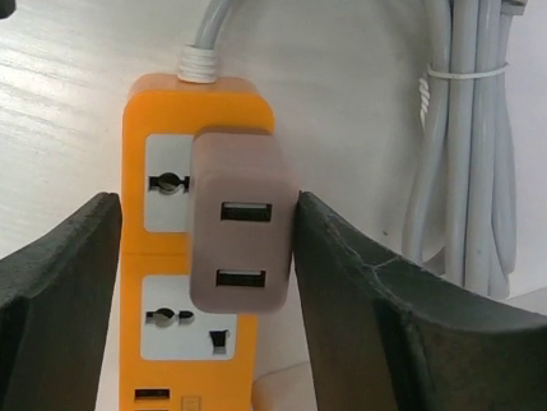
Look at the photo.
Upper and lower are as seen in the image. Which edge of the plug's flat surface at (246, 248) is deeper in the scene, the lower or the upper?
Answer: lower
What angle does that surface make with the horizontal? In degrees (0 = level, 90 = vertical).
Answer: 4 degrees
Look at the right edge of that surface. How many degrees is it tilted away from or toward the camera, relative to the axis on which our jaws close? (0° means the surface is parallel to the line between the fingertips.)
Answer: 0 degrees
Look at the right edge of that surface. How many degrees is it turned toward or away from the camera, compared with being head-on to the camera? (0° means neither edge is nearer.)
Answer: 4 degrees away
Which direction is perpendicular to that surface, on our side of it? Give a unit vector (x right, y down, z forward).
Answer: x=0.12, y=0.36, z=-0.93
